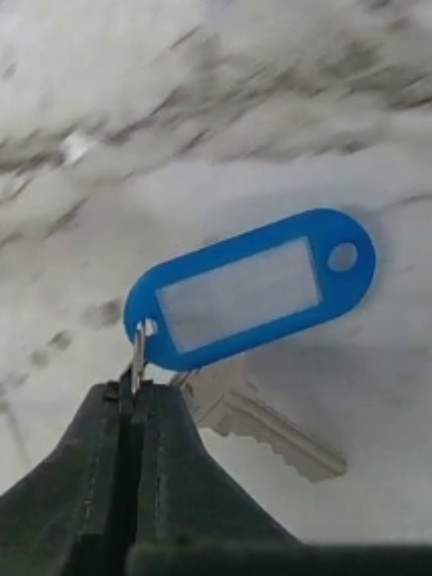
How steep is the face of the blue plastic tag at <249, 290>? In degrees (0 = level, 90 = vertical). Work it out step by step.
Normal (right, down, forward): x=0.00, y=0.09, z=-1.00
Up: x=-0.27, y=0.26, z=-0.93
Result: 18°.
